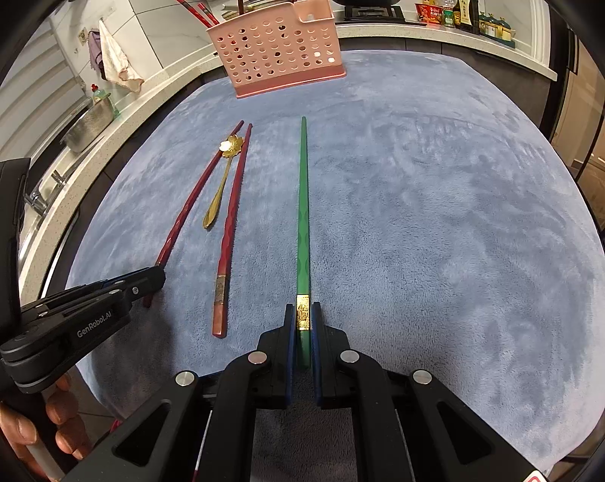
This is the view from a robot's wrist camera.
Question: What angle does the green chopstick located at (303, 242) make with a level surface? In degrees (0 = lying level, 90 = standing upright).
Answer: 0 degrees

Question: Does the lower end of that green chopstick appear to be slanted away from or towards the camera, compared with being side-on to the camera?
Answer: towards the camera

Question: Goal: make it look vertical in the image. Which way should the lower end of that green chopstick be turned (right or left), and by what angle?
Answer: 0 degrees

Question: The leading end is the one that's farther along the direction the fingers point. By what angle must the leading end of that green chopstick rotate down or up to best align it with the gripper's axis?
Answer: turn it down by 45 degrees

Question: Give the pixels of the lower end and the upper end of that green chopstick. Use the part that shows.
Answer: (303, 368) and (303, 116)

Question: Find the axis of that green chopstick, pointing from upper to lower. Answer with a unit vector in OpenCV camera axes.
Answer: x=0.00, y=0.84, z=-0.54

